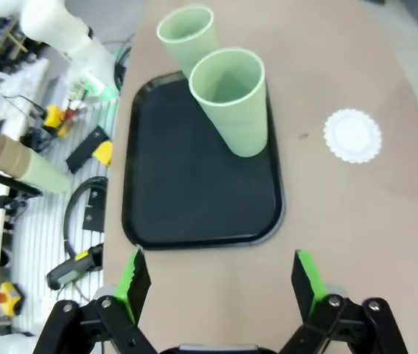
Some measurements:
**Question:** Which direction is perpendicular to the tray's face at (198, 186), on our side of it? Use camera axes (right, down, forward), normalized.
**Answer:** [-0.27, -0.34, -0.90]

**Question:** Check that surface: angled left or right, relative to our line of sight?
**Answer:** left

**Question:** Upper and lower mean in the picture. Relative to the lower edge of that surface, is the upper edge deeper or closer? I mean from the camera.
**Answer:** deeper

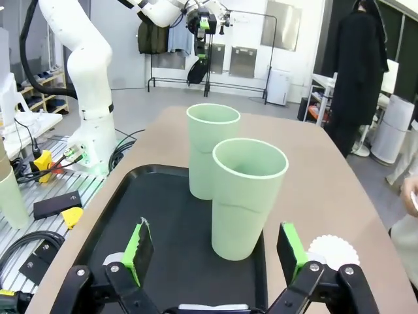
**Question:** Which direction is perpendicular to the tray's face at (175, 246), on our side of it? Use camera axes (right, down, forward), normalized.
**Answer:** [0.07, -0.85, -0.51]

